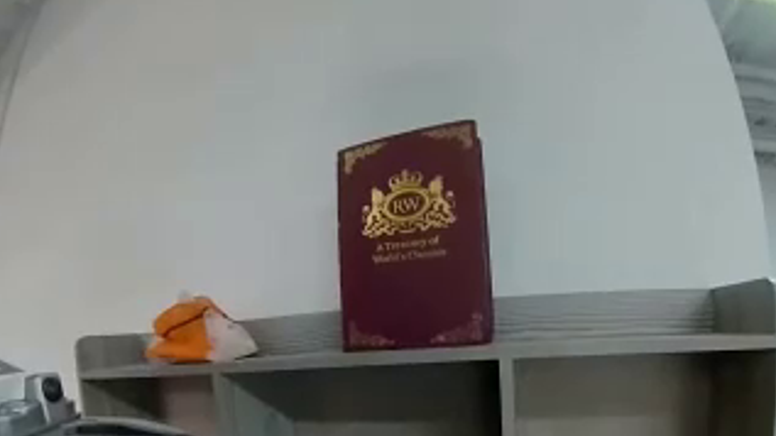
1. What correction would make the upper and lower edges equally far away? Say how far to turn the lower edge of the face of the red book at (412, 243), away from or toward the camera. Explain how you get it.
Normal (right, down, forward): x=-0.43, y=-0.28, z=-0.86
Result: turn it away from the camera by 14 deg
